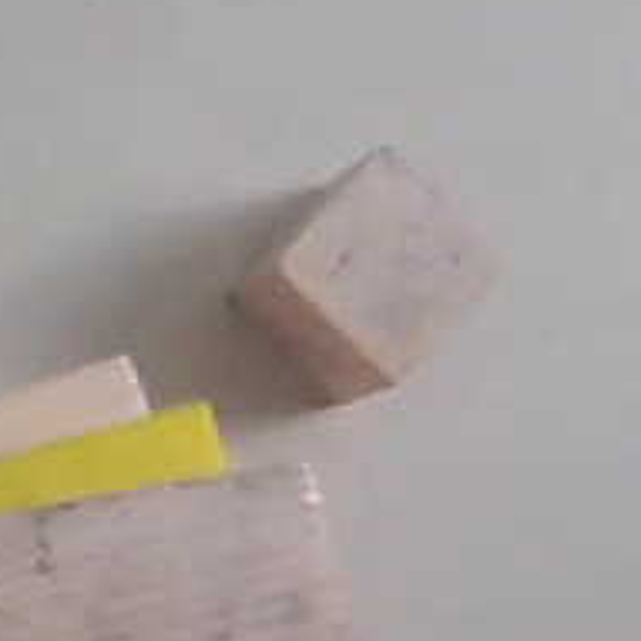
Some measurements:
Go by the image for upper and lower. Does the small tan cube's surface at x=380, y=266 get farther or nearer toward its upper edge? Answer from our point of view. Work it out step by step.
Normal (right, down, forward): x=0.30, y=-0.19, z=-0.94
Result: Farther.

